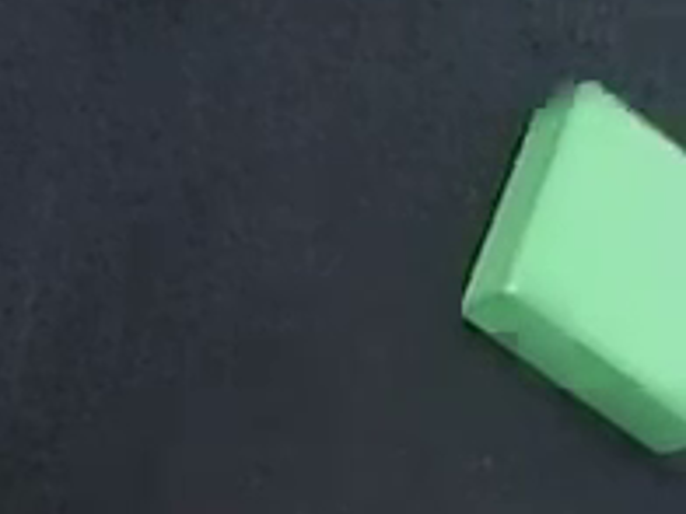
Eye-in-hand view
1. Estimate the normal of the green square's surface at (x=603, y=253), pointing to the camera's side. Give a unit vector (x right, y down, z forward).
[0.60, -0.35, -0.72]
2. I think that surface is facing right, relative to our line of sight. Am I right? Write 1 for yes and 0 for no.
1
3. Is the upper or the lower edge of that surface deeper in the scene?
The upper edge
